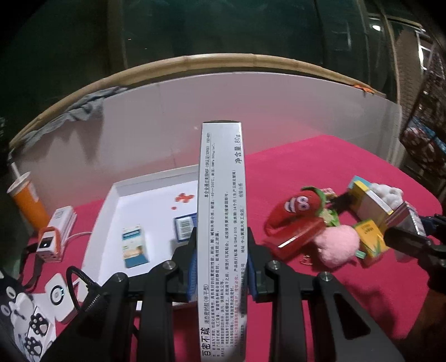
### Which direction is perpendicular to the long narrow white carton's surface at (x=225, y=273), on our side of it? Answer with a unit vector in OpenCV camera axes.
x=0.01, y=-0.40, z=-0.92

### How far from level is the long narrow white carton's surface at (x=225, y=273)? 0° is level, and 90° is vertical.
33°

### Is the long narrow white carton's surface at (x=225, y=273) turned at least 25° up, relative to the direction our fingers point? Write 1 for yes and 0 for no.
1

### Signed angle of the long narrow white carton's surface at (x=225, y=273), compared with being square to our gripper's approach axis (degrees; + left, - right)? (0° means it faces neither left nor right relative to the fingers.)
1

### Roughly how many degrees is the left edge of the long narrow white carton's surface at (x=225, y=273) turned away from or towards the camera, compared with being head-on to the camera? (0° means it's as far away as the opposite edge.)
1° towards the camera

